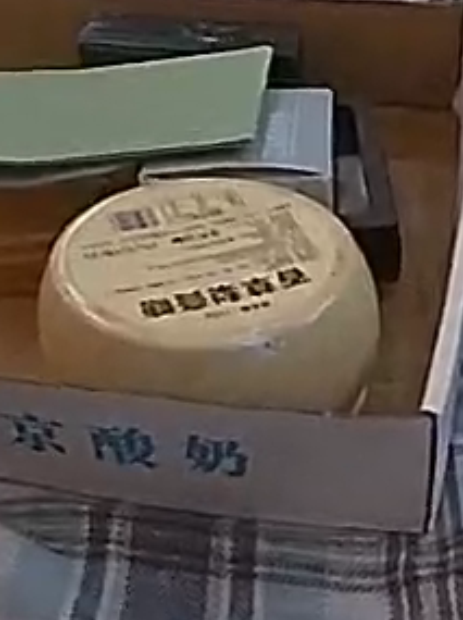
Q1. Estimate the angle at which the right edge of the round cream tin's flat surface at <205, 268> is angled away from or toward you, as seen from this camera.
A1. 4° toward

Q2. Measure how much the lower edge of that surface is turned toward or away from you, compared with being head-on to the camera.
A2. 51° toward

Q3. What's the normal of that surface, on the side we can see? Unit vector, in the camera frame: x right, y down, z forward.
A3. (-0.04, -0.76, -0.65)

